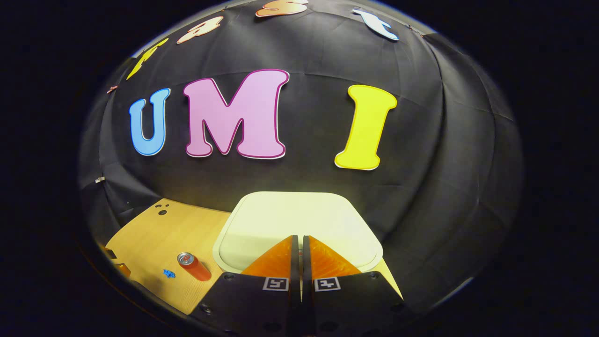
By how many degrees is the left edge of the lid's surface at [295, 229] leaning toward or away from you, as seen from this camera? 4 deg toward me
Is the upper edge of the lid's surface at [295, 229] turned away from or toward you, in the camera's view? away from me
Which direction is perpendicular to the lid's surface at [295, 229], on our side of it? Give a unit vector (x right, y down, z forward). (0.06, -0.96, -0.26)
